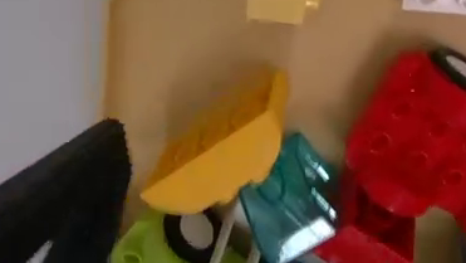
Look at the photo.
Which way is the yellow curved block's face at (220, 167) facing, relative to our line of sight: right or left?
left

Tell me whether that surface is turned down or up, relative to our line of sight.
down

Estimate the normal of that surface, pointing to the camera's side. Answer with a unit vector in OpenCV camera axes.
[-0.21, 0.59, -0.78]

